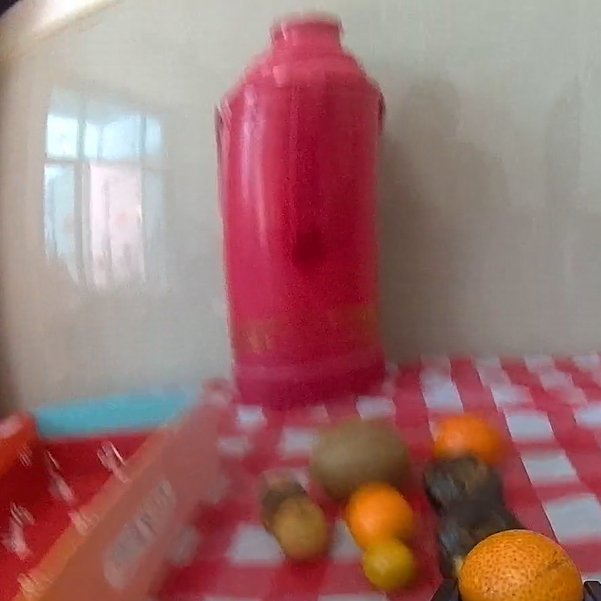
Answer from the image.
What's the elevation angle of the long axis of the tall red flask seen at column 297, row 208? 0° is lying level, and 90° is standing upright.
87 degrees
